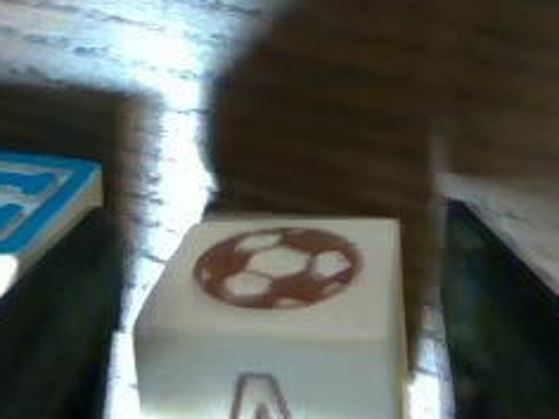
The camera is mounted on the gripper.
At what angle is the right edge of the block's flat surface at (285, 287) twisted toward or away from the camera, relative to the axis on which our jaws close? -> 0 deg
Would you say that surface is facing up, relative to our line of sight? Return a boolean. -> true
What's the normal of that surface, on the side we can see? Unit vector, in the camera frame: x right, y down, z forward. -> [0.01, -0.91, -0.42]
